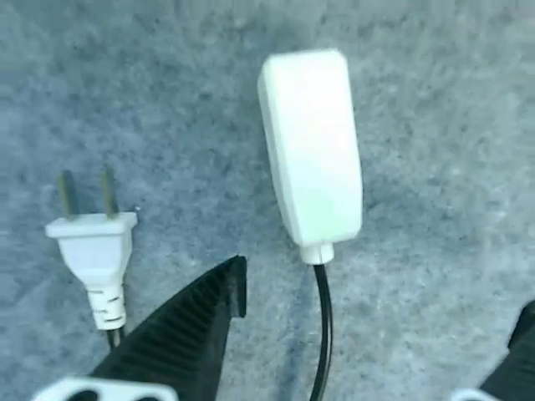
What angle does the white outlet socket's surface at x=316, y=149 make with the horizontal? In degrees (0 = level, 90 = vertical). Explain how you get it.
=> Normal (right, down, forward): x=-0.02, y=0.08, z=-1.00
Up: x=-0.04, y=0.10, z=-0.99
Result: 2°
